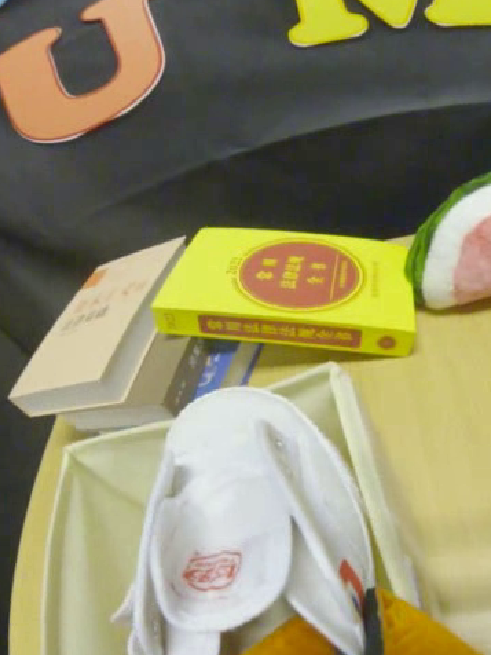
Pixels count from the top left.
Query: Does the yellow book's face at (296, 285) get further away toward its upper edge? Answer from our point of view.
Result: yes
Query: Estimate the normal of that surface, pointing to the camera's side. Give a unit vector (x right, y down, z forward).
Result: [-0.08, -0.70, -0.70]
